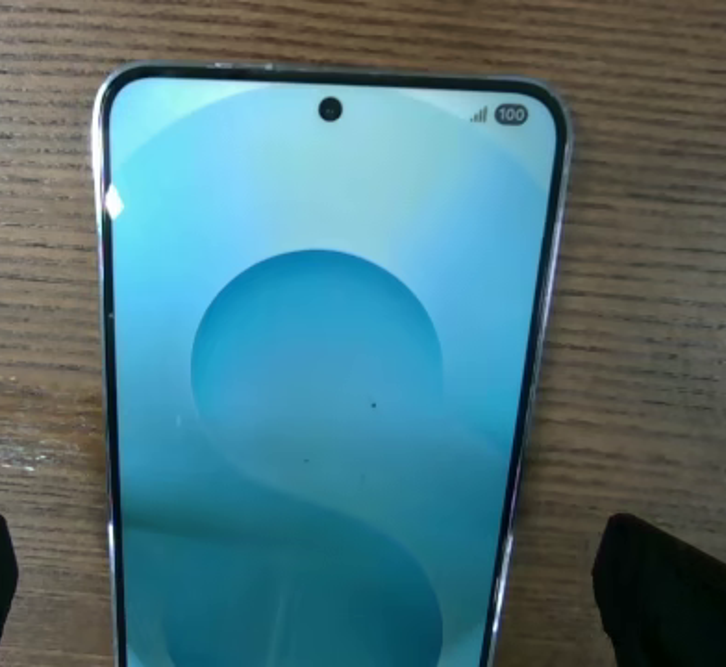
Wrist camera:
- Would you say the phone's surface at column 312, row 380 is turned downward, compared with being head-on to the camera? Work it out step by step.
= Normal (right, down, forward): x=0.07, y=0.24, z=-0.97
Result: Yes.
